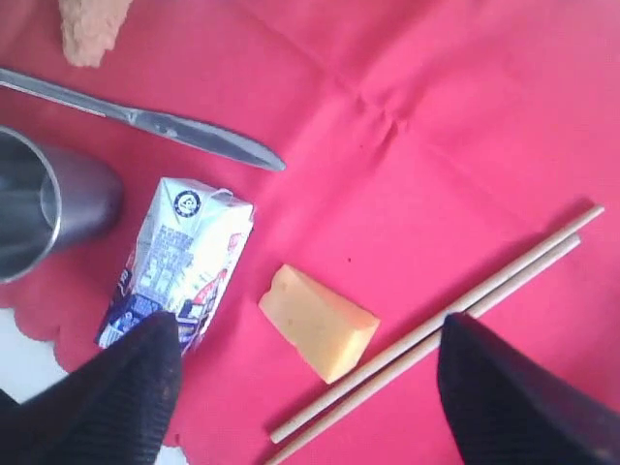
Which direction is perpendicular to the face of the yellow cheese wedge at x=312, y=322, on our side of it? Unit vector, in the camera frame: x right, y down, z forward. [-0.62, -0.29, -0.73]
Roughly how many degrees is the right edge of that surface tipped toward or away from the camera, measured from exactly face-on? toward the camera by 39 degrees
